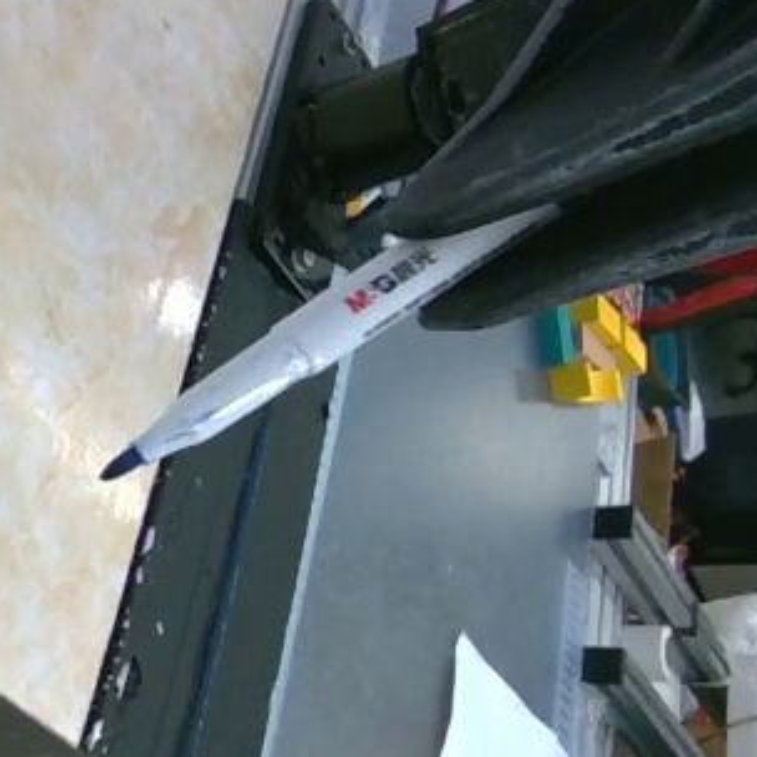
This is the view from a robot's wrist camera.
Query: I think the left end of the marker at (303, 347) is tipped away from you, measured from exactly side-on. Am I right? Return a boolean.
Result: false
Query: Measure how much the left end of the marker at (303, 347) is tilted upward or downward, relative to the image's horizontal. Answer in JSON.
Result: {"direction": "down", "degrees": 33}
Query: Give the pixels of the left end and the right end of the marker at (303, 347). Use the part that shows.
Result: (102, 476) and (541, 193)
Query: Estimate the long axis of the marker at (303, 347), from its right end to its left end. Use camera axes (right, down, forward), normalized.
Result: (-0.78, 0.55, -0.30)
